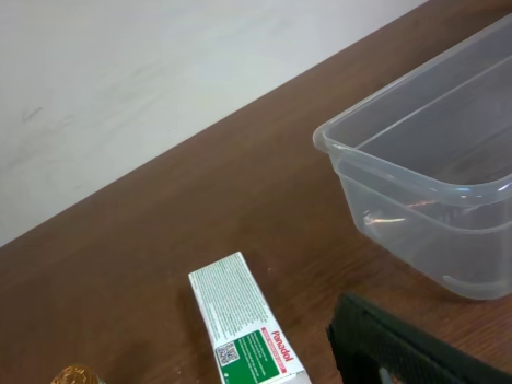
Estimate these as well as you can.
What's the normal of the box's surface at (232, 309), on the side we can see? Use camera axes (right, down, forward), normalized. x=-0.27, y=-0.81, z=-0.52
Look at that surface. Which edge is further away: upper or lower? Upper.
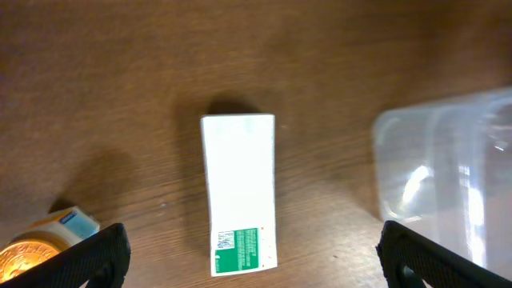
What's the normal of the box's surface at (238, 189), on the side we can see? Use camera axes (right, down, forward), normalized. x=0.22, y=0.08, z=-0.97
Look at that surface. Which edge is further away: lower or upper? Lower.
